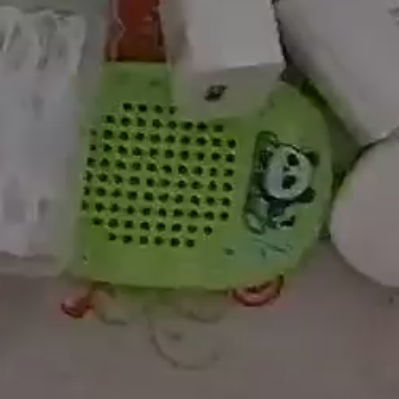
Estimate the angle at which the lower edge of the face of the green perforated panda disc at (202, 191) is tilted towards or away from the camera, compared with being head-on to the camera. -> 0°
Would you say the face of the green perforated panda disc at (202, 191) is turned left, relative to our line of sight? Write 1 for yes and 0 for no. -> 0
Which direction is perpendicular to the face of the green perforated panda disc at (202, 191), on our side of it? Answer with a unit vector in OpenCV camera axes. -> (0.14, 0.01, -0.99)
